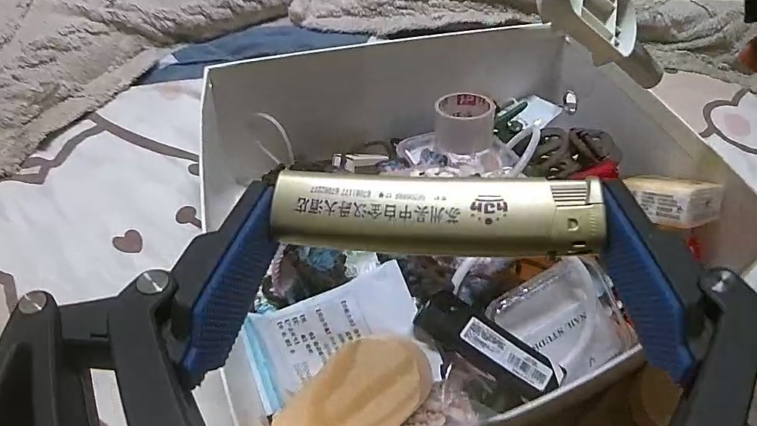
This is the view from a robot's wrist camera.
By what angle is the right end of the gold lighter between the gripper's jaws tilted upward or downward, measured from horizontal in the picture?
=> downward by 1 degree
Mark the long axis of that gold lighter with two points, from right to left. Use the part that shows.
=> x=605, y=213 and x=271, y=207
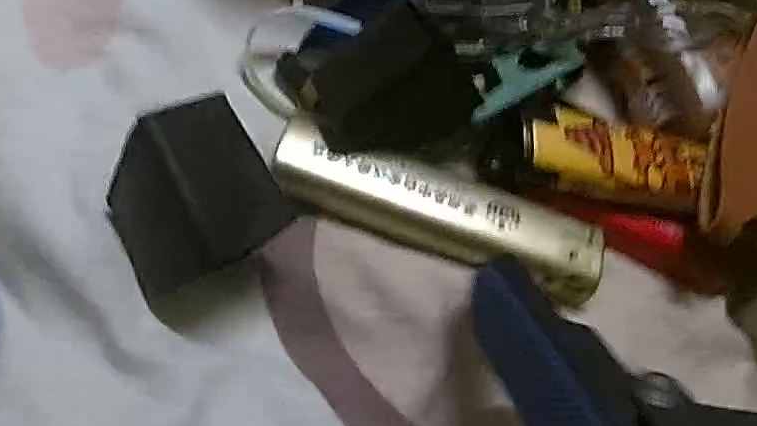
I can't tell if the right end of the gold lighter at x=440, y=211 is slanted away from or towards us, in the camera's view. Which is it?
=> away from us
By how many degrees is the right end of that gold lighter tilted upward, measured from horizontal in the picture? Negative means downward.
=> -18
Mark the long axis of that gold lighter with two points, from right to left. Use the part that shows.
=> x=606, y=262 and x=273, y=157
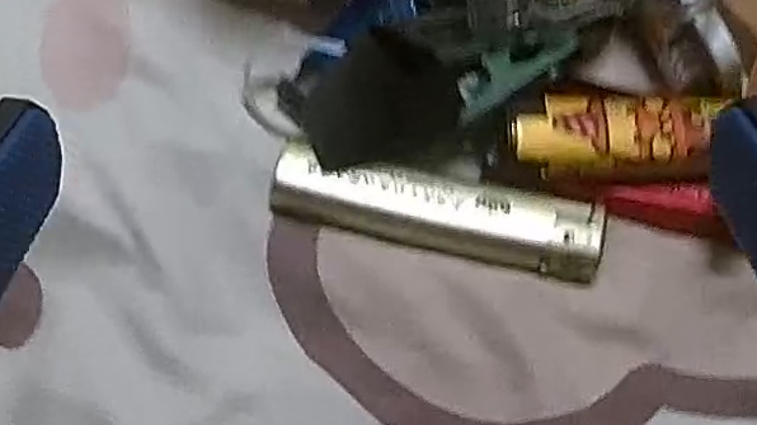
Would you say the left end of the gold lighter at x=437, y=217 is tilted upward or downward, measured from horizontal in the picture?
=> upward
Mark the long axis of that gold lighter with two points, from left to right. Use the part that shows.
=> x=271, y=182 and x=604, y=242
